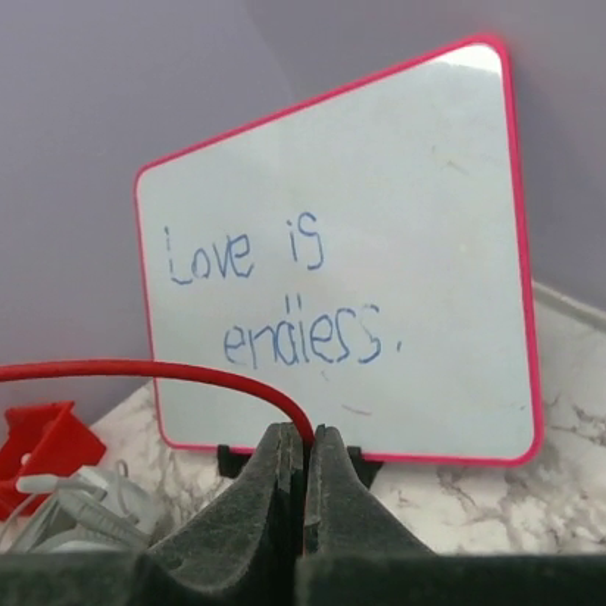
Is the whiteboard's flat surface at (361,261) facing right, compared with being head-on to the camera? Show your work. Normal (right, down, forward): [-0.64, 0.03, -0.76]
Result: no
